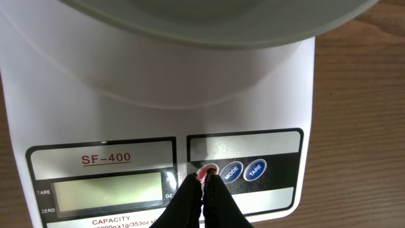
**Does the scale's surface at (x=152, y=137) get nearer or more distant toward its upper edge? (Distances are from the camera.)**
Nearer.

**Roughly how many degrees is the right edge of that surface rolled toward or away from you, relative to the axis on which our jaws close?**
12 degrees away.

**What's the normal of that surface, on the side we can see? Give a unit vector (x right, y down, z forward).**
[0.19, 0.23, -0.95]

